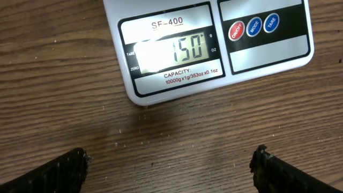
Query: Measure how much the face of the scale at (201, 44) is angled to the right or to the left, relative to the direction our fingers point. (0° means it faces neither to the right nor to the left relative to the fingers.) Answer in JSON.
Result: {"direction": "right", "degrees": 7}
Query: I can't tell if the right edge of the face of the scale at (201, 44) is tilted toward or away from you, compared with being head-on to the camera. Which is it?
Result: away
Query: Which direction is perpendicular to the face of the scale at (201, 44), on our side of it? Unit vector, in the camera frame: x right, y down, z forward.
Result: (0.10, 0.07, -0.99)
